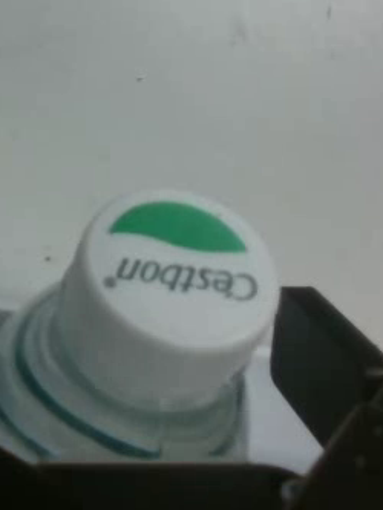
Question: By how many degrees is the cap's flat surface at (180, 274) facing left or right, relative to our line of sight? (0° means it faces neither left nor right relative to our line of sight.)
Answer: right by 14°

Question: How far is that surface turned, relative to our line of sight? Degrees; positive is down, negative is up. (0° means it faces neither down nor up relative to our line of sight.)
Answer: -31

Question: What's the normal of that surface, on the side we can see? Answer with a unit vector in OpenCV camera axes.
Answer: [0.22, -0.52, -0.82]

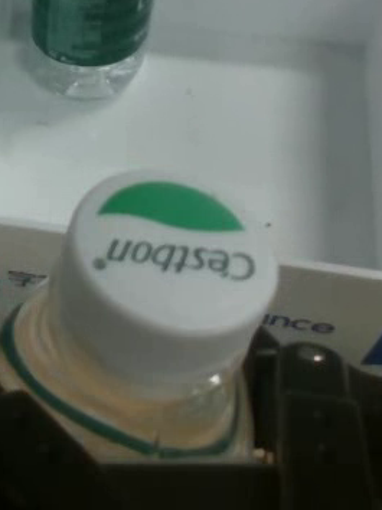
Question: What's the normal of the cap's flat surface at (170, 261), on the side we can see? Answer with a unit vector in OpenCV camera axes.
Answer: [0.21, -0.69, -0.70]

